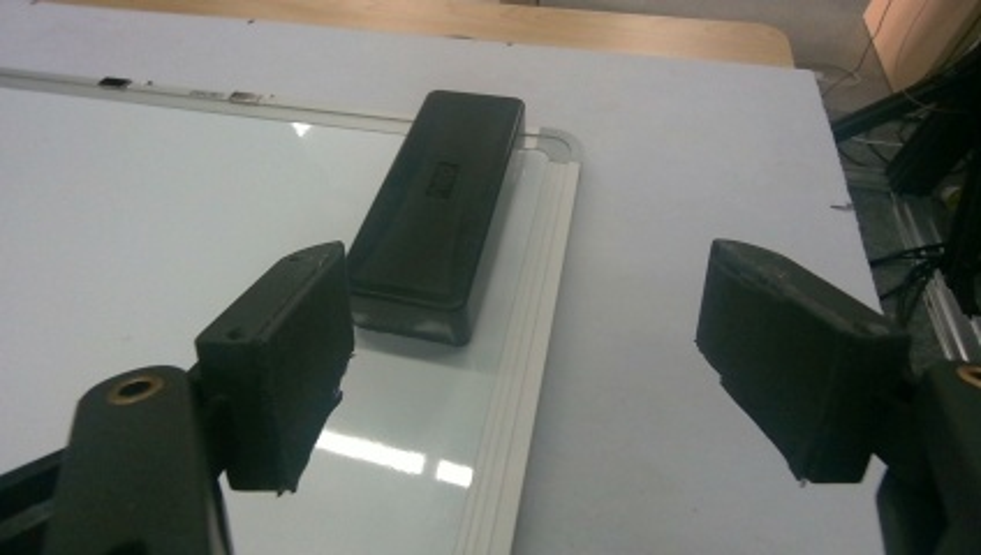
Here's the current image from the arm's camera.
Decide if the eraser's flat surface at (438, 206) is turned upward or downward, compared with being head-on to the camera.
up
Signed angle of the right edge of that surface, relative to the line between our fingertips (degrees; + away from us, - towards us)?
-1
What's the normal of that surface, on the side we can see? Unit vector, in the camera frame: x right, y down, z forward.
[-0.01, -0.58, -0.81]
